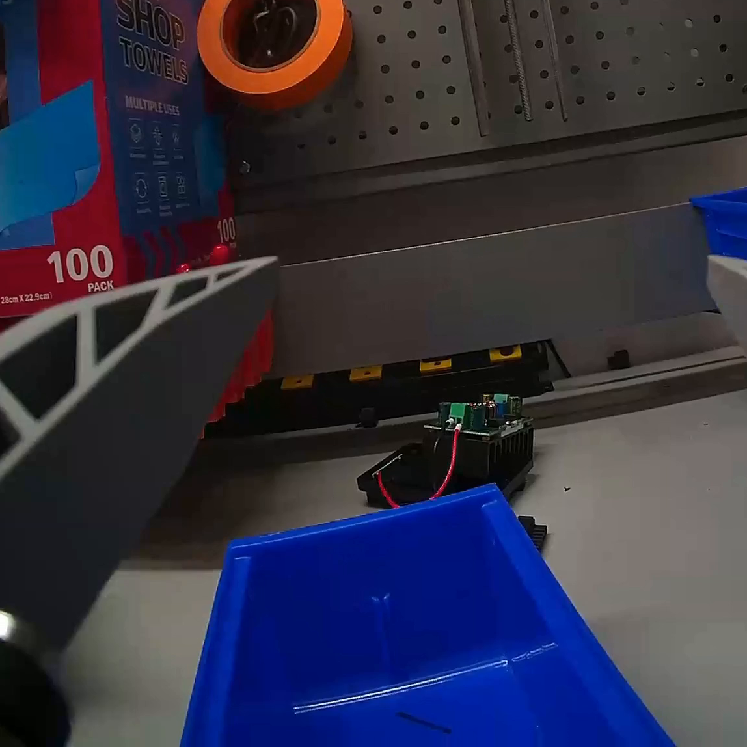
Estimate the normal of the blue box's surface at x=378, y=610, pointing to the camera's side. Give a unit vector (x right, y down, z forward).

(0.05, 0.20, -0.98)

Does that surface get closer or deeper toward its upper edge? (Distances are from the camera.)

Closer.

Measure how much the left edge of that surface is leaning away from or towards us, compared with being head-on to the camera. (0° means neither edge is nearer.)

Towards by 5°.

